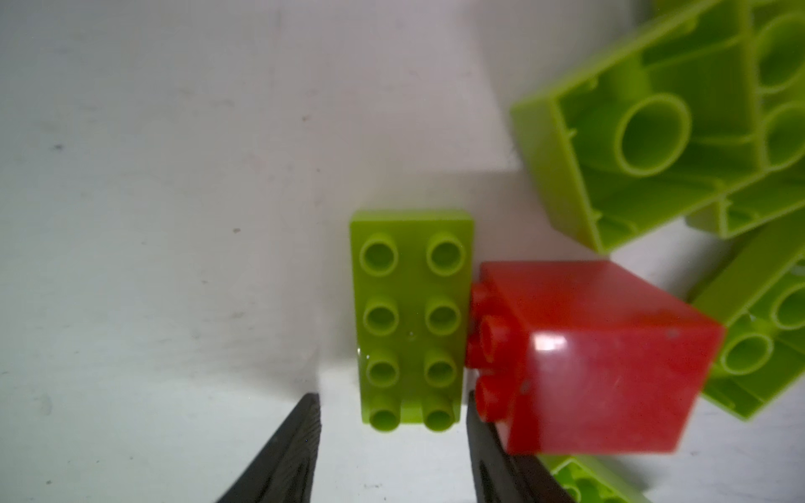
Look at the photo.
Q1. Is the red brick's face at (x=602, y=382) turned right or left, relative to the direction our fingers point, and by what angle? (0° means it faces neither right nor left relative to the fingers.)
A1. Left by 2°.

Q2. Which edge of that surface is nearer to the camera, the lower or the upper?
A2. The upper edge.

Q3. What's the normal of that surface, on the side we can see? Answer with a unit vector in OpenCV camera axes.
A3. [0.00, 0.33, -0.94]

